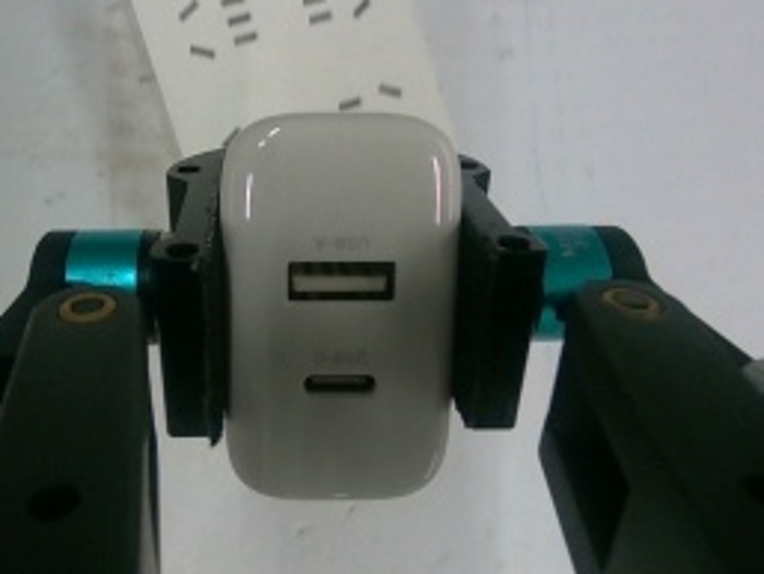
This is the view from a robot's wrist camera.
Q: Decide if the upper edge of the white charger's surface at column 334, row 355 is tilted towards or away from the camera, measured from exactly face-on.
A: Towards the camera.
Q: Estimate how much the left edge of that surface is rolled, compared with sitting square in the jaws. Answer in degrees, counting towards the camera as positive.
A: -3
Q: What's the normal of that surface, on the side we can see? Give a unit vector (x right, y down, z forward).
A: x=0.11, y=0.26, z=-0.96
